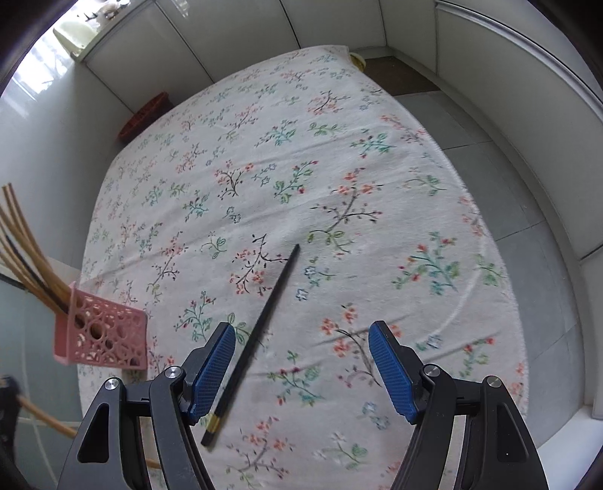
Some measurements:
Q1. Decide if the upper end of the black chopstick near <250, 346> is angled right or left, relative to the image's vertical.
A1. Right

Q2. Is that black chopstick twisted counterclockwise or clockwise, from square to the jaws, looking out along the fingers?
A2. Clockwise

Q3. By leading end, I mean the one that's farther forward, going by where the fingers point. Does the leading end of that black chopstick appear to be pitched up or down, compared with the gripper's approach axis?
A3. Up

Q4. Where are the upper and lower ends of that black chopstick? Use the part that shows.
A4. <298, 244> and <205, 446>

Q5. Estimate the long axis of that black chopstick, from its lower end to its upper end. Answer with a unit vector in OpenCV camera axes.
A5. (0.42, -0.87, 0.25)

